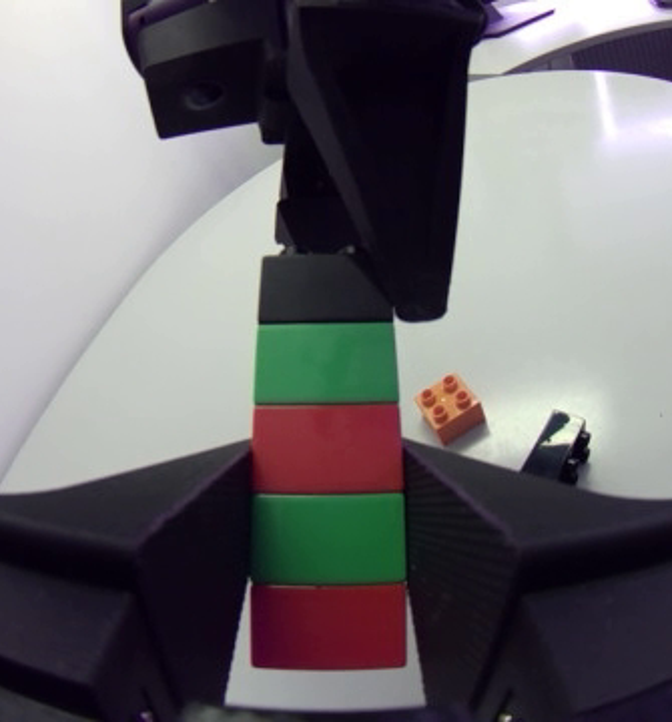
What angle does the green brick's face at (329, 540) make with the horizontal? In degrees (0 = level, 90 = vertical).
39°
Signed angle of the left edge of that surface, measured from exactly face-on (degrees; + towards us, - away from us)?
0
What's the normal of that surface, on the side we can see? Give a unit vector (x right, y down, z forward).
[0.01, -0.27, -0.96]
